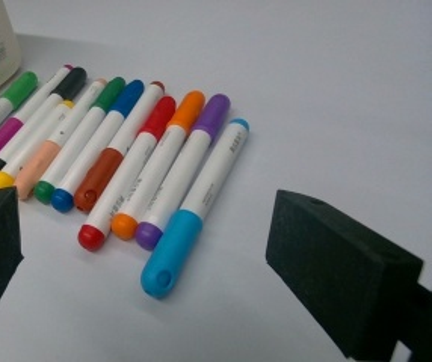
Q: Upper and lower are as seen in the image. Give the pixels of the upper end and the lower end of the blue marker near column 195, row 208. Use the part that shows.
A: column 242, row 120 and column 148, row 294
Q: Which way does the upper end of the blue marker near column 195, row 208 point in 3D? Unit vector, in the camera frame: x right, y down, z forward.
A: [0.34, -0.67, 0.66]
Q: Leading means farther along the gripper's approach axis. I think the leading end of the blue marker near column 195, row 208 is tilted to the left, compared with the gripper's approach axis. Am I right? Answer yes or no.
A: no
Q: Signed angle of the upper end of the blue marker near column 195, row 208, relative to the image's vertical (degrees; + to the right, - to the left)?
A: 28
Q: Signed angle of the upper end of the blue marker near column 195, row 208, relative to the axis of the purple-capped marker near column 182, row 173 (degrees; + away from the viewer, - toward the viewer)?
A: 0
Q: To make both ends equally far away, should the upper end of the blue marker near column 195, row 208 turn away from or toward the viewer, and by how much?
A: turn it 39° toward the viewer
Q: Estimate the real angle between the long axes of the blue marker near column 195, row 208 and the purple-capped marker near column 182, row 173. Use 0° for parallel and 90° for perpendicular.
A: 2°
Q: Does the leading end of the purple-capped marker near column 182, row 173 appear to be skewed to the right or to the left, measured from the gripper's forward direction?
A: right
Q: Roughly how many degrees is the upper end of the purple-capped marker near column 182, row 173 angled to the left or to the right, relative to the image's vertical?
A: 30° right
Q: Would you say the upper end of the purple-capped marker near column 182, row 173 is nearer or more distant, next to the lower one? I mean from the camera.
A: more distant
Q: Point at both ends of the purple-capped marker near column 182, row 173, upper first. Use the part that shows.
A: column 225, row 96 and column 140, row 246
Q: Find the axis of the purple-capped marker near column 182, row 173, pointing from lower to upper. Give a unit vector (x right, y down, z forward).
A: [0.31, -0.69, 0.65]
